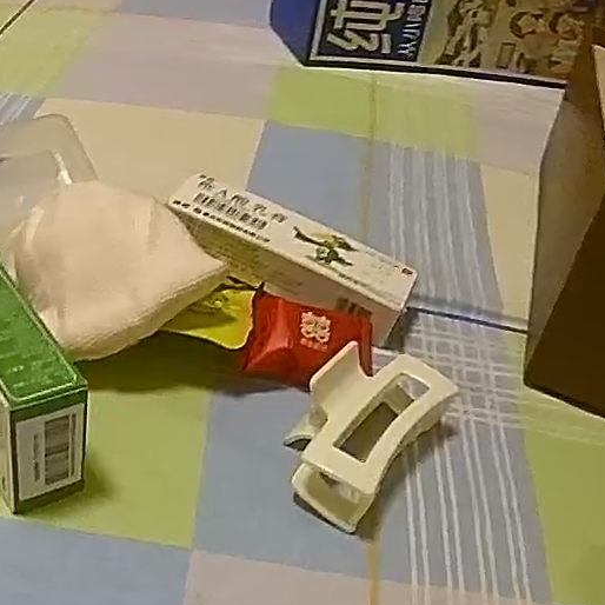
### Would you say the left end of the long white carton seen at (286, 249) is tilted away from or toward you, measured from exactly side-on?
away

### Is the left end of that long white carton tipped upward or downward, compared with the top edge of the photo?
up

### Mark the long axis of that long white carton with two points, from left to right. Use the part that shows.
(164, 194) and (405, 310)

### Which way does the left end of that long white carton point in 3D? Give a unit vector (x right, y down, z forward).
(-0.89, -0.45, 0.12)

